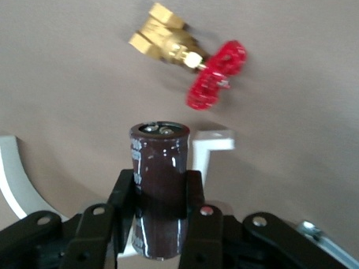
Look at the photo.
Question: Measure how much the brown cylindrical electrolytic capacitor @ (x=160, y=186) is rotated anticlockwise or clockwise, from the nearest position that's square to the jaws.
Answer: anticlockwise by 1°

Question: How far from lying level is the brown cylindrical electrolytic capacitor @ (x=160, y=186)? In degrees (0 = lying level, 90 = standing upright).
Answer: 1°

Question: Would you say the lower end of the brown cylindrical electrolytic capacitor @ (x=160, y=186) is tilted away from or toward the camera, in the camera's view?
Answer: away

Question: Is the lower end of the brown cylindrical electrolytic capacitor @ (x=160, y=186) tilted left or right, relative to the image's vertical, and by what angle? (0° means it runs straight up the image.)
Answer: right by 3°

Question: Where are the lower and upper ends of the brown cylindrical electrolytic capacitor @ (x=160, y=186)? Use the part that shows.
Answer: (x=164, y=259) and (x=156, y=121)

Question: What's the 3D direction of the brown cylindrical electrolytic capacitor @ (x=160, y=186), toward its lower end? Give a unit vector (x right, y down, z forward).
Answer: x=0.04, y=0.96, z=0.28

